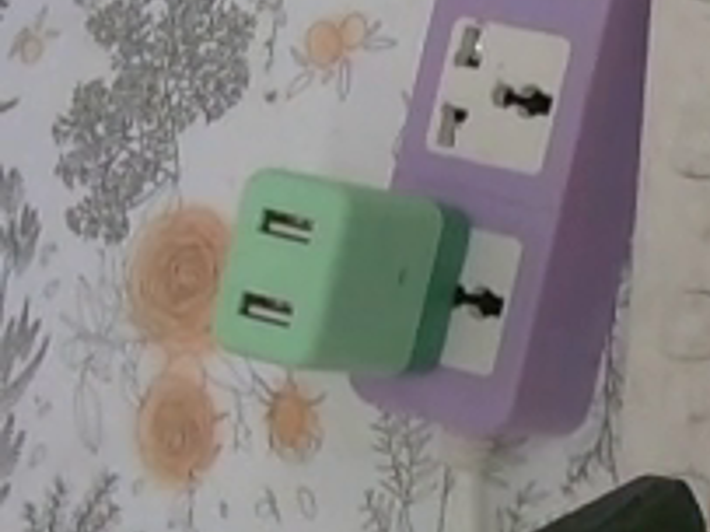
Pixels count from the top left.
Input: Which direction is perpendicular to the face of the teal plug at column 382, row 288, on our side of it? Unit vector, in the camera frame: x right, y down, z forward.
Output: x=0.77, y=0.21, z=-0.60
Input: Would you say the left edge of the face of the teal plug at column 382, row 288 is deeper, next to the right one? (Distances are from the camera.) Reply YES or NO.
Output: NO
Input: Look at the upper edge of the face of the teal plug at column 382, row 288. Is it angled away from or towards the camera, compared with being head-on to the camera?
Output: towards the camera
